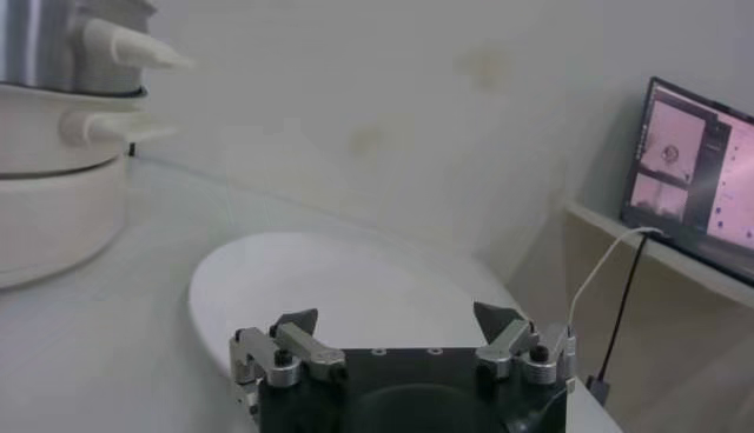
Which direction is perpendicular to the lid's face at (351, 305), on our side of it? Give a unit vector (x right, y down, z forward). [0.33, -0.90, -0.29]
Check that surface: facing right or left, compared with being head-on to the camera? right
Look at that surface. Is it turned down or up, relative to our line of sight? up
